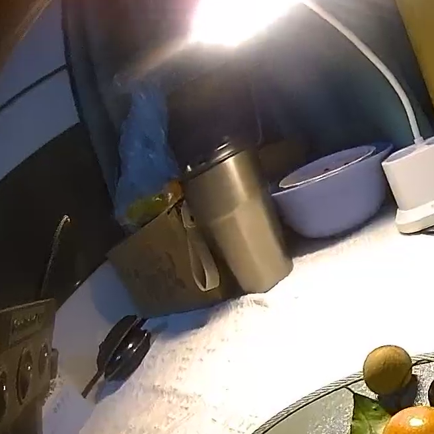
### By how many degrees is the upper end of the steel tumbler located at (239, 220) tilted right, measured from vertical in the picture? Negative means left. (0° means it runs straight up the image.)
-24

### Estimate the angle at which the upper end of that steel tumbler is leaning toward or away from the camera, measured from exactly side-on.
Toward the camera by 13°.

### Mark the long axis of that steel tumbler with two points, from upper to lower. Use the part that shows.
(211, 151) and (272, 287)

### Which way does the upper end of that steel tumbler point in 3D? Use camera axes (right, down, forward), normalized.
(-0.48, -0.86, -0.17)

